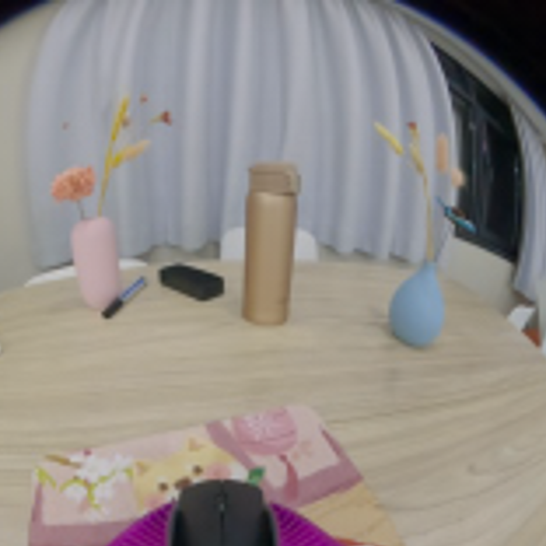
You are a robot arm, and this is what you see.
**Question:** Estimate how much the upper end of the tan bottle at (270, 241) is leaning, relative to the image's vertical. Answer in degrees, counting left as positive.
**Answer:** -4

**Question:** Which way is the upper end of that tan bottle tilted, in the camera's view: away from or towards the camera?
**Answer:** towards

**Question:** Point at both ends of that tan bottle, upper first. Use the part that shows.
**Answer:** (275, 161) and (264, 324)

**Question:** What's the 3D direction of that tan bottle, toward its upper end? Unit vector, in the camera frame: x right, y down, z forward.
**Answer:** [0.09, -0.94, -0.32]

